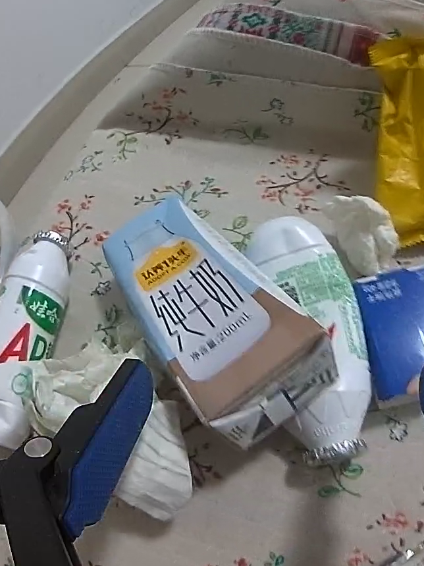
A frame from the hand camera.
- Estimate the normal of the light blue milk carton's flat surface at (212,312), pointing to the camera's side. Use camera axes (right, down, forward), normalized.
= (-0.39, -0.60, -0.70)
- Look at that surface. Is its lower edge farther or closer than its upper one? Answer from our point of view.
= Closer
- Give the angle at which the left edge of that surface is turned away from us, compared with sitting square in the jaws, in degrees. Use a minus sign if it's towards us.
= 16
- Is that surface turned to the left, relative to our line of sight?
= Yes
